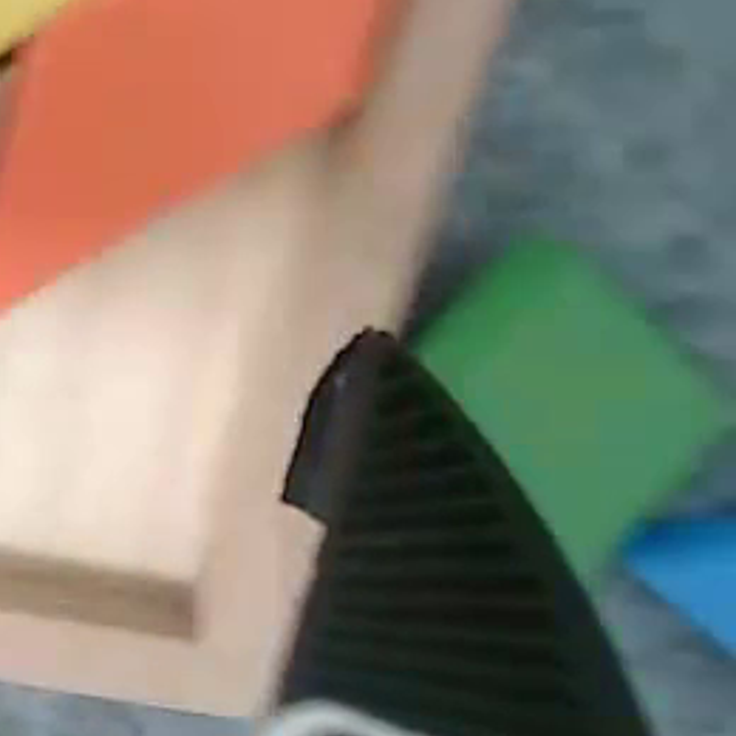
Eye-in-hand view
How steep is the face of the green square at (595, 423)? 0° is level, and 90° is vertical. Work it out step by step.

Normal (right, down, forward): [0.34, 0.36, -0.87]
Up: [0.33, 0.42, -0.85]
Result: 4°

